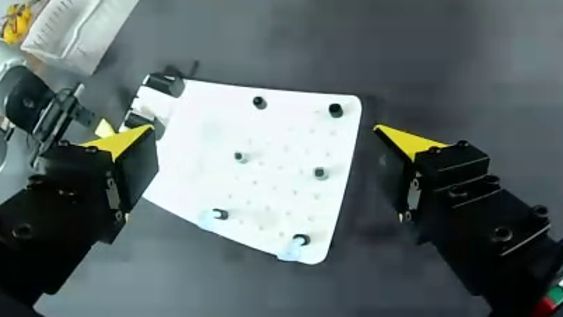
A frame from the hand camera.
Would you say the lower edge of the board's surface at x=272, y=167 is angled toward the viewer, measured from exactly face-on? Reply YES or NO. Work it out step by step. Normal (right, down, forward): (-0.34, -0.28, -0.90)
Result: YES
